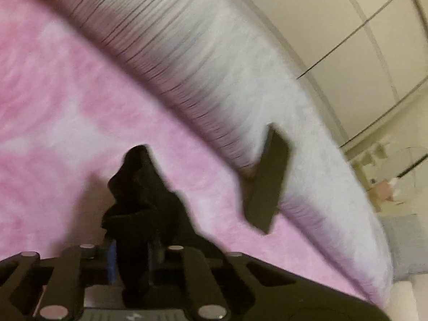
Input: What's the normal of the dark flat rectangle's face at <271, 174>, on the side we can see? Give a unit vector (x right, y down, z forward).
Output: (0.65, -0.03, -0.76)
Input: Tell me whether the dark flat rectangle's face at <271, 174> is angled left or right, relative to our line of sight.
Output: right
